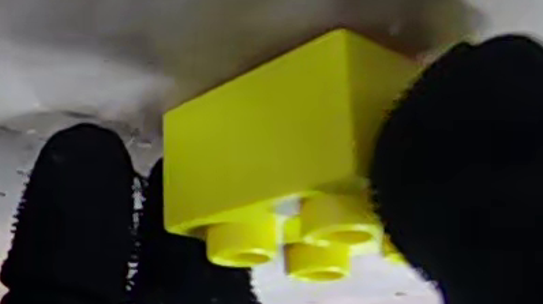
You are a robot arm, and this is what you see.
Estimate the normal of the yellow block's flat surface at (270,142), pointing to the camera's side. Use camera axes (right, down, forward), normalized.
x=-0.58, y=-0.20, z=-0.79
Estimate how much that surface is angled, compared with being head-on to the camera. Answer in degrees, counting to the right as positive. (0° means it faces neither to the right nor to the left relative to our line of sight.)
-37
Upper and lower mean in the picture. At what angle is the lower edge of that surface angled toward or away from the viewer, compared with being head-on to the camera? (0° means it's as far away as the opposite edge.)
15° toward the viewer
